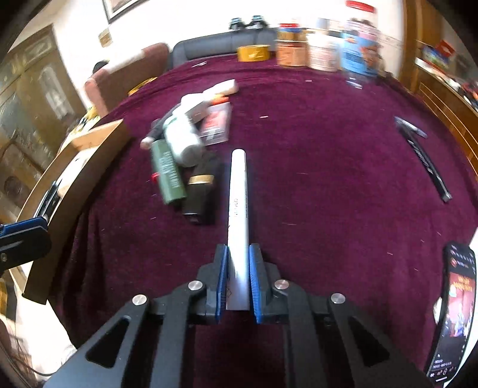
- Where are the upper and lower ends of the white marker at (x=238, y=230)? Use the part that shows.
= (x=238, y=149) and (x=238, y=310)
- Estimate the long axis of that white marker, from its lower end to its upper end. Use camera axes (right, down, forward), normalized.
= x=-0.01, y=-0.80, z=0.60
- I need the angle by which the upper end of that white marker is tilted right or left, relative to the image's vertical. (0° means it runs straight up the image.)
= 0°
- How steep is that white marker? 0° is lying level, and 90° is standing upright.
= 0°
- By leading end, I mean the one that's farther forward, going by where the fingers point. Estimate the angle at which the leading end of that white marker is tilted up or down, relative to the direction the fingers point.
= 40° up
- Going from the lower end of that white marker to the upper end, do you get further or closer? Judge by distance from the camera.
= Further
